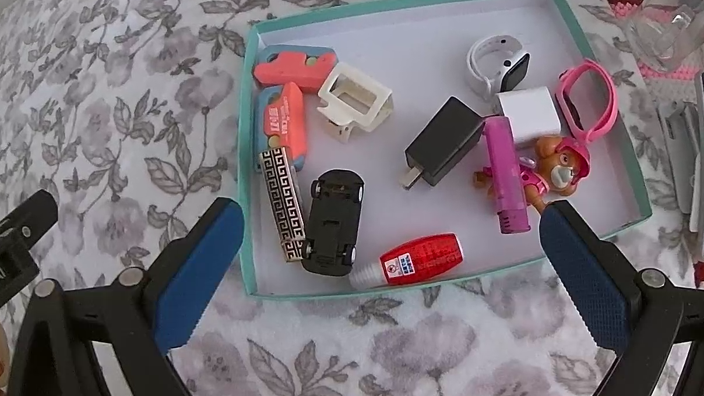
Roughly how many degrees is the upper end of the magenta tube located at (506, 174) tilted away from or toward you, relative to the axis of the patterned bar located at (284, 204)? away by 23°
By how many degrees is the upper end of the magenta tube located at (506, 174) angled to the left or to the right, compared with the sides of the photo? left by 10°
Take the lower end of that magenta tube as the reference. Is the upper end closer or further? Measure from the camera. further
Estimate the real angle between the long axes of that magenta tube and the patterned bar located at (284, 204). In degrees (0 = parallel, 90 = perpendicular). 23°
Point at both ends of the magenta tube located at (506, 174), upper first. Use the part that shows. (495, 116) and (515, 234)
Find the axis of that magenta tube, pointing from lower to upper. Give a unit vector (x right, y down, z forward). (-0.01, -0.96, 0.27)
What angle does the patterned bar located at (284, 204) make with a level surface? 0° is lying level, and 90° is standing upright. 19°
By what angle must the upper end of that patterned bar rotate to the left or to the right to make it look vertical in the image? turn it right by 12°
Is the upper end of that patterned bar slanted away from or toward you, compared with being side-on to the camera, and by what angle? toward by 3°
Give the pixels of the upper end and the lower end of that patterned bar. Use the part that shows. (273, 147) and (298, 261)
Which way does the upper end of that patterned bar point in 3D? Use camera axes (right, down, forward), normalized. (-0.20, -0.98, -0.07)
